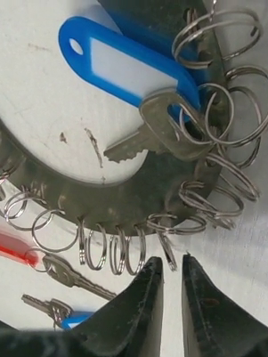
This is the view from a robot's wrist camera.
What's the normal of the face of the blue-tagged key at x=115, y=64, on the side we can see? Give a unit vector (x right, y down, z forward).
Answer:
[-0.50, 0.55, -0.67]
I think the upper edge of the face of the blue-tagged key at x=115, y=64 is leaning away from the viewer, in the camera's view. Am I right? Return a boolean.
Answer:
False
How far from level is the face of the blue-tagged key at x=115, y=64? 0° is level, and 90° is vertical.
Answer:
1 degree.
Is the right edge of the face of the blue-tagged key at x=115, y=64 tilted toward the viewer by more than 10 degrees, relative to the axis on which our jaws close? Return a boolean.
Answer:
True
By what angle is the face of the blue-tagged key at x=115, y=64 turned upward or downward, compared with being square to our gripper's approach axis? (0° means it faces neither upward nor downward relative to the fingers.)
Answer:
8 degrees up.
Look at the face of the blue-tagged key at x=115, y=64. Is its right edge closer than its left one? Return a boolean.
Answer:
True
